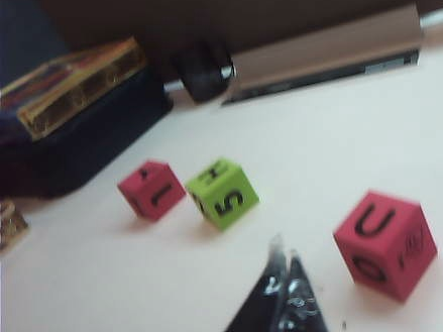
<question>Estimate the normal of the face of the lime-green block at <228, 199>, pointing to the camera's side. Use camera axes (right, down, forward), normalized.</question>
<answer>x=0.41, y=0.23, z=-0.88</answer>
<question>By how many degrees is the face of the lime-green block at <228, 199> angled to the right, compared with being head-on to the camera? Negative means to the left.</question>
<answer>26</answer>
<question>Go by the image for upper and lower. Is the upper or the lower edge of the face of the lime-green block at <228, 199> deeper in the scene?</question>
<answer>Lower.</answer>
